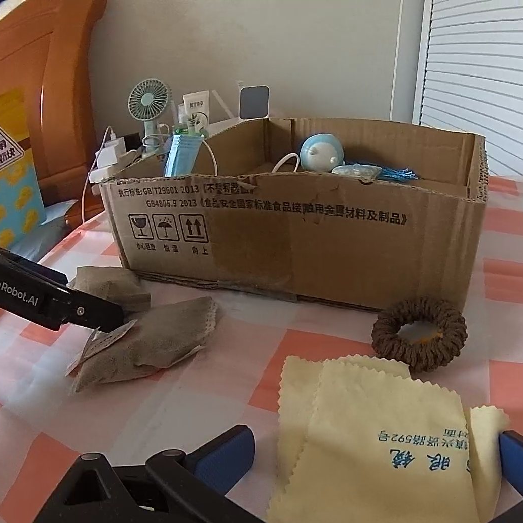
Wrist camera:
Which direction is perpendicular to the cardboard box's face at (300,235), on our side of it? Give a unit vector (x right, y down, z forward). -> (-0.44, 0.48, -0.75)
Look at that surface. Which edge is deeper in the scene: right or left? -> The left edge.
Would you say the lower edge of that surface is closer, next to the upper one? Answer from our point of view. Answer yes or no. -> No.
